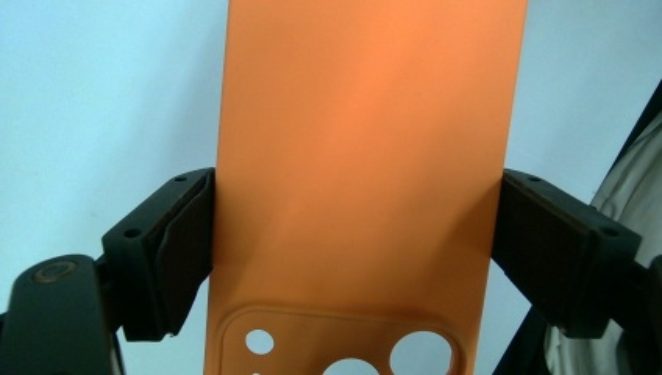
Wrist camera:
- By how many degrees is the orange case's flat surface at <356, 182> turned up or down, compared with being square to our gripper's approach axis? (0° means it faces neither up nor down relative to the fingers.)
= Up by 11 degrees.
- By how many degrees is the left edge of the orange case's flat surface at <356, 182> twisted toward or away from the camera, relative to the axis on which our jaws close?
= Toward by 1 degree.
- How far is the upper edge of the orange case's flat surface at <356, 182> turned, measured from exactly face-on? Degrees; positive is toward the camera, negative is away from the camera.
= 5
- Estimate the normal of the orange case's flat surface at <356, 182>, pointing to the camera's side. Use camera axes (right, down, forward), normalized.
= x=0.01, y=0.10, z=-0.99
